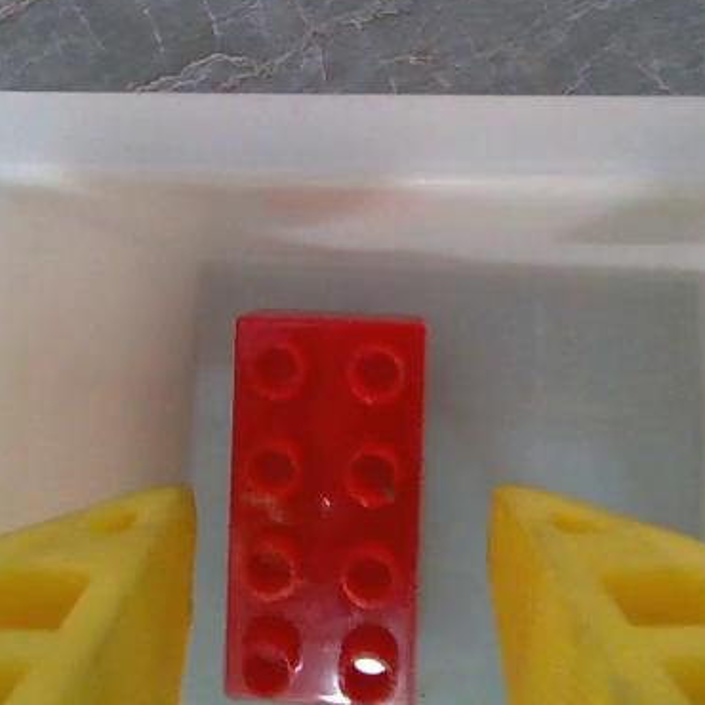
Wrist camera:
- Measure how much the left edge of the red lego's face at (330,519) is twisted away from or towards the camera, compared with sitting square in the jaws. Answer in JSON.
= {"direction": "away", "degrees": 2}
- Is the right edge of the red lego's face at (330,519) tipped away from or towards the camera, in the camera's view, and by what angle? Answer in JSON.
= {"direction": "towards", "degrees": 3}
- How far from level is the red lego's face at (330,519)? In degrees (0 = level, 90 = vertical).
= 9°
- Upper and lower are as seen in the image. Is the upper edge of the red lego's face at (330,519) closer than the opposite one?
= yes
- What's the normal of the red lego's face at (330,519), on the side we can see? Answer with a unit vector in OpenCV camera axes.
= x=-0.01, y=0.08, z=-1.00
